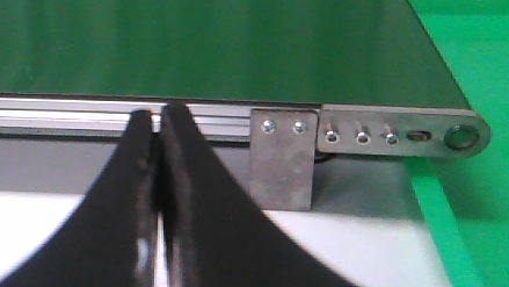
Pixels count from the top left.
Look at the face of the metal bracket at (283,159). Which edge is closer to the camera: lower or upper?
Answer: The upper edge.
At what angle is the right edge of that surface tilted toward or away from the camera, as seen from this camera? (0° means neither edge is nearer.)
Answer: 5° away from the camera.
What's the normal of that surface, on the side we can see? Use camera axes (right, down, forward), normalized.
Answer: [0.03, 0.66, -0.75]
